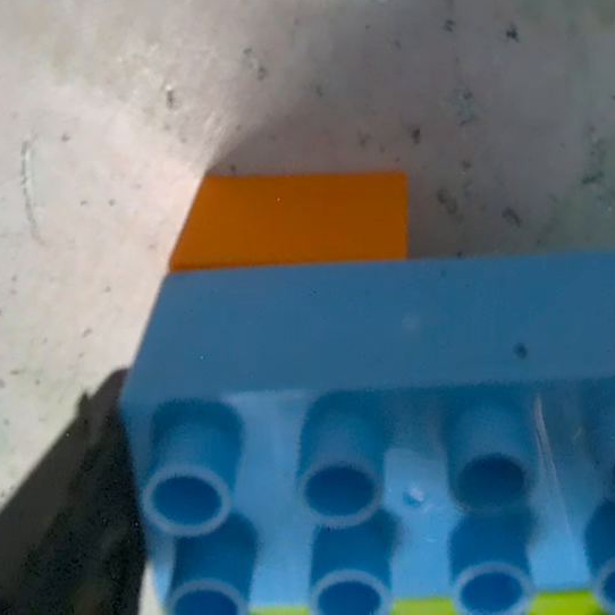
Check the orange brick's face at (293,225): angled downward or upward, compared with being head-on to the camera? up
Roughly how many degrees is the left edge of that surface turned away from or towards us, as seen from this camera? away by 5°
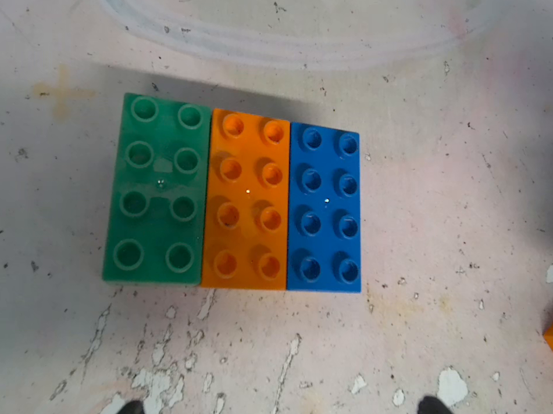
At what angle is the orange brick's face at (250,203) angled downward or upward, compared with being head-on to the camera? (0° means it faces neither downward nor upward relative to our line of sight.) up by 10°
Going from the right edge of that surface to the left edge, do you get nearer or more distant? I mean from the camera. nearer
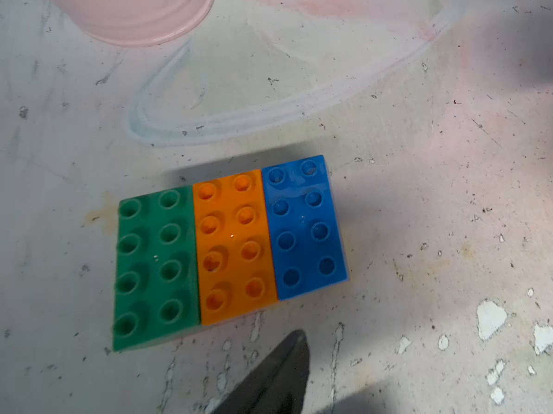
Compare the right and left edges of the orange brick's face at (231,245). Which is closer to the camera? right
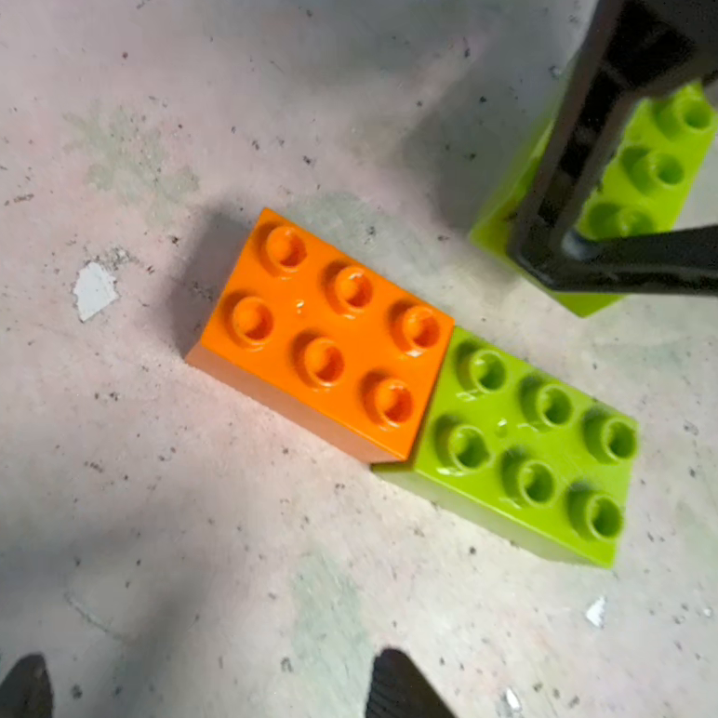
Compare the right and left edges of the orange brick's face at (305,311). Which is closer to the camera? left
